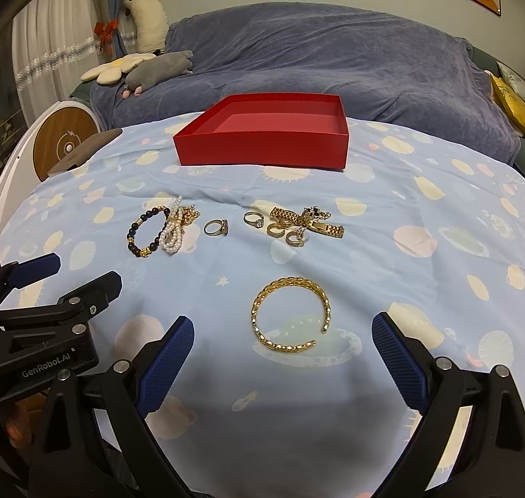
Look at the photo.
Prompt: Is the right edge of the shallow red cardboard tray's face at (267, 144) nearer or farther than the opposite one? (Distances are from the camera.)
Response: nearer

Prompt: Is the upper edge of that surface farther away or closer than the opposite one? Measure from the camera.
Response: closer

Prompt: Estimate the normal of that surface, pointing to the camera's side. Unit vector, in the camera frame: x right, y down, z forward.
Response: [-0.21, 0.76, -0.62]

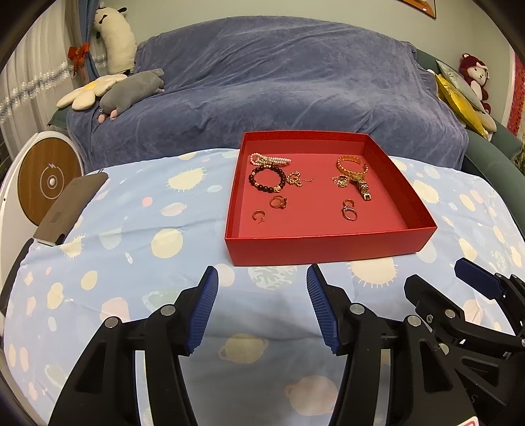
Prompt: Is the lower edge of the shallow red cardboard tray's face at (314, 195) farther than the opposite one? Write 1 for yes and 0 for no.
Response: 0

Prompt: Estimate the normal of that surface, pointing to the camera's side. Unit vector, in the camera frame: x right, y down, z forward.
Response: [-0.05, -0.68, -0.73]

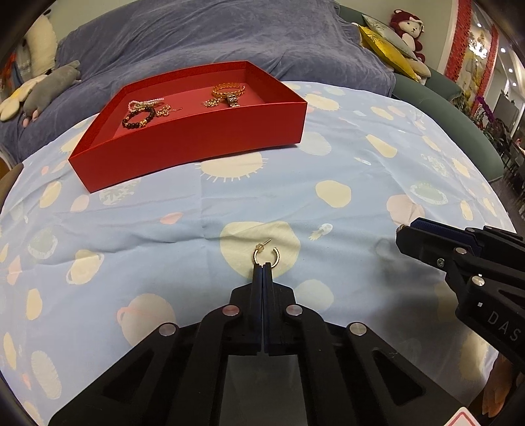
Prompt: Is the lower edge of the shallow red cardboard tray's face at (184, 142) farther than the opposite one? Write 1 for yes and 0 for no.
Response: 1

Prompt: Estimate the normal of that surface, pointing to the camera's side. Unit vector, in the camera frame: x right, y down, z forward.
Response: [0.30, 0.78, -0.55]

